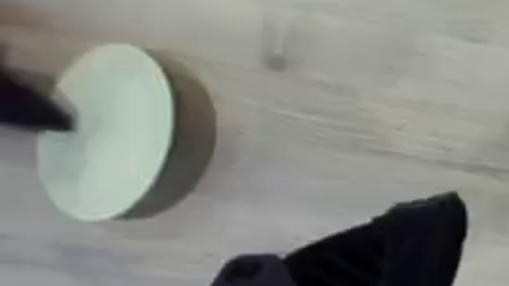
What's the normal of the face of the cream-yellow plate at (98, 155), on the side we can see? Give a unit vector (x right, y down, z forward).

x=-0.39, y=-0.16, z=-0.91

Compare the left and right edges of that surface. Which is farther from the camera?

Left.

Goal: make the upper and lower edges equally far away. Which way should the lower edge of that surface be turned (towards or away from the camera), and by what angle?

Turn it away from the camera by 10 degrees.

